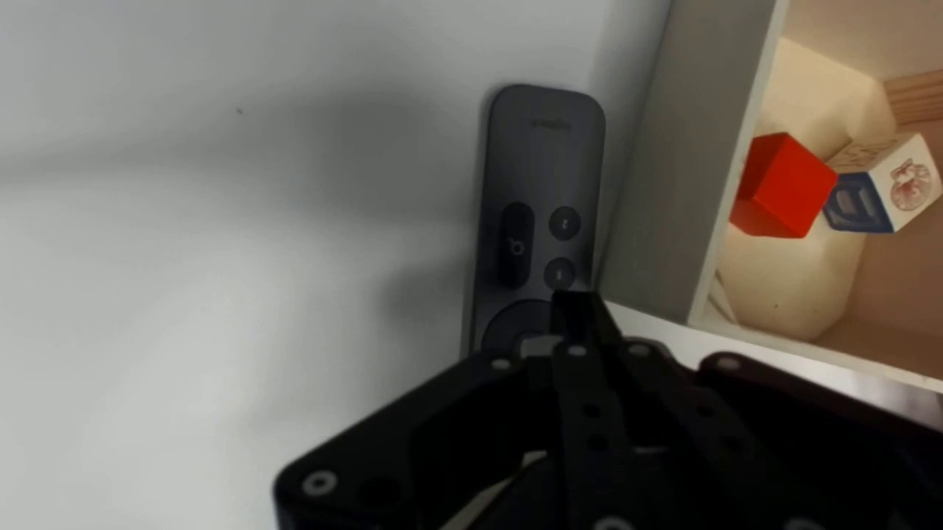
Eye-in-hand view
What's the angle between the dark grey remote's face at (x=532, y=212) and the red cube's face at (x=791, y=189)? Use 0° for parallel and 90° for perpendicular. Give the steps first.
Normal (right, down, forward): x=0.24, y=0.06, z=-0.97
Other normal: x=0.20, y=0.11, z=-0.97
Result: 3°
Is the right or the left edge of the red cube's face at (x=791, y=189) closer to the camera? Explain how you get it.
Normal (right, down, forward): x=0.20, y=0.11, z=-0.97
Result: left
